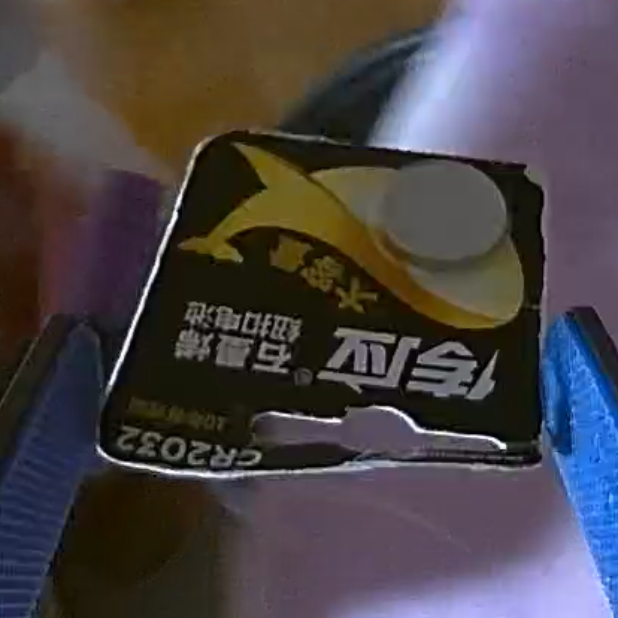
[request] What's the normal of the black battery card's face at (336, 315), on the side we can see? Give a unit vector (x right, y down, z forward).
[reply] x=0.03, y=-0.40, z=-0.92
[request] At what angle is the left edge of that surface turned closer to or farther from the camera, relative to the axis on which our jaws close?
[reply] 1 degree closer to the camera
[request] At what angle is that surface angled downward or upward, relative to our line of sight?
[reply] 23 degrees upward
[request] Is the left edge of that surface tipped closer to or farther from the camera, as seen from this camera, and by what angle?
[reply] 4 degrees closer to the camera
